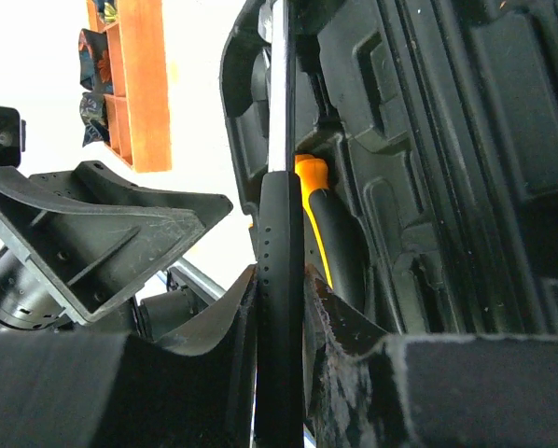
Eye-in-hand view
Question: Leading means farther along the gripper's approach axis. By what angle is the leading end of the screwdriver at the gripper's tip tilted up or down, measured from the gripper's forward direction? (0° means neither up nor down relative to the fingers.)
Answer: Up by 20 degrees.

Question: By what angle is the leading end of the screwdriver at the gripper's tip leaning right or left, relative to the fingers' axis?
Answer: 0 degrees.

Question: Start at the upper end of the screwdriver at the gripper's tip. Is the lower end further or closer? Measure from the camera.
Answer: Closer.

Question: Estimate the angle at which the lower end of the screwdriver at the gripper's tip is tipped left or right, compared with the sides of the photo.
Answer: Left by 1 degree.

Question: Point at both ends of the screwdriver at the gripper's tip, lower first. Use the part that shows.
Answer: column 279, row 447 and column 283, row 0

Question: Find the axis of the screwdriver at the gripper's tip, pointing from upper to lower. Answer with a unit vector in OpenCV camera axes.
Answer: x=-0.01, y=0.94, z=-0.35

